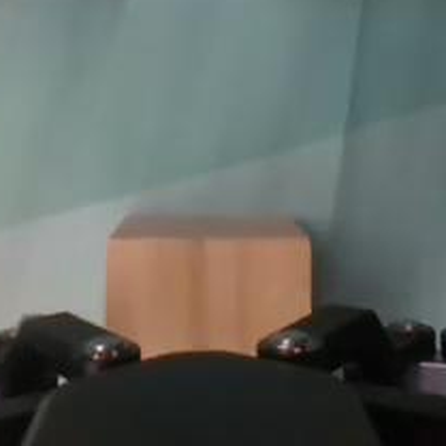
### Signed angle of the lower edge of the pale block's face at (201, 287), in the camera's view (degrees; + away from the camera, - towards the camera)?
10

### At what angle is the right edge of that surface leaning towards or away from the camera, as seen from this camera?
0 degrees

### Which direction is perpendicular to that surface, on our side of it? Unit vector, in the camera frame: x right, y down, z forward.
(0.01, 0.10, -0.99)

